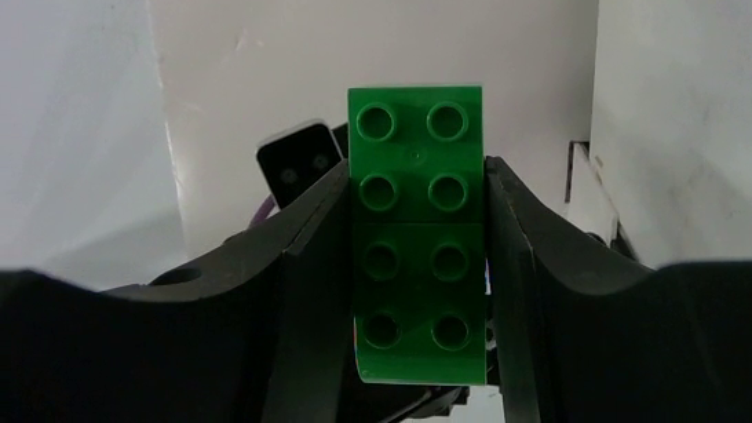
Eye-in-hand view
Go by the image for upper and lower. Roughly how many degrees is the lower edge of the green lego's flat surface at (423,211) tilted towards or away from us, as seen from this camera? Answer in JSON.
{"direction": "away", "degrees": 8}
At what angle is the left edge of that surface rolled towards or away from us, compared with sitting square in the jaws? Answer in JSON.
{"direction": "away", "degrees": 7}
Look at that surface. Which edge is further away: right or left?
the left edge
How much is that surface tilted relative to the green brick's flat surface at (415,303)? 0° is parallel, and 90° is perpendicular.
3°
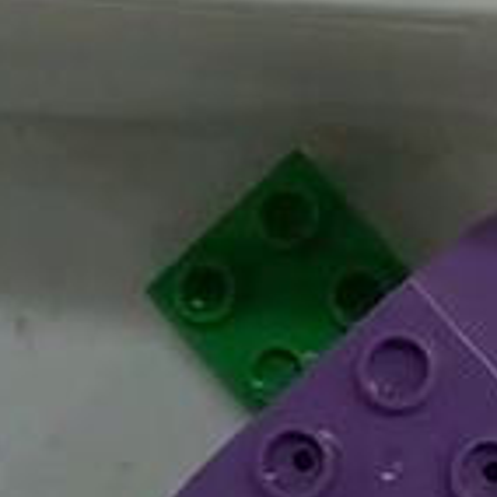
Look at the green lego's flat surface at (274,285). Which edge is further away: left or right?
the left edge
